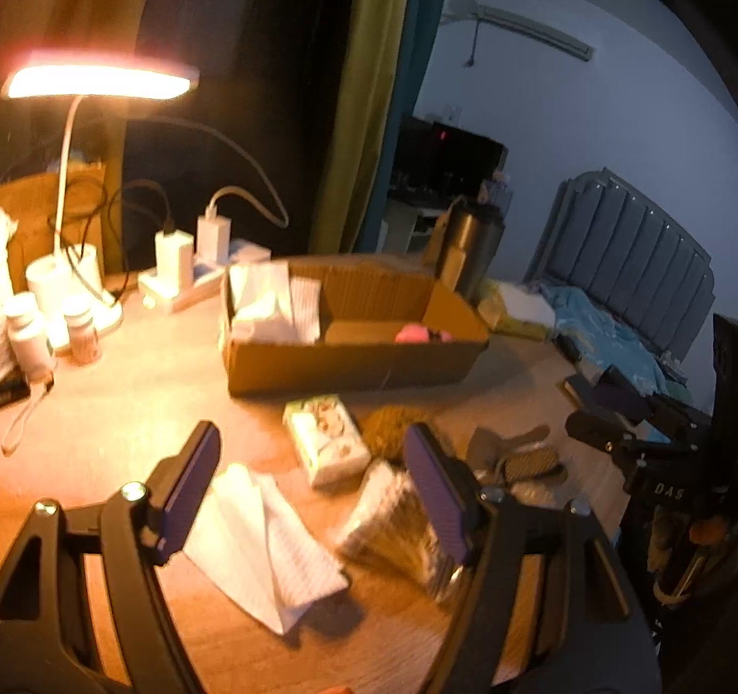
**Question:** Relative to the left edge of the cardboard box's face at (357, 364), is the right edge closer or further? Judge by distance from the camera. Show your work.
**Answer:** Normal (right, down, forward): x=0.29, y=0.75, z=-0.59
Result: Further

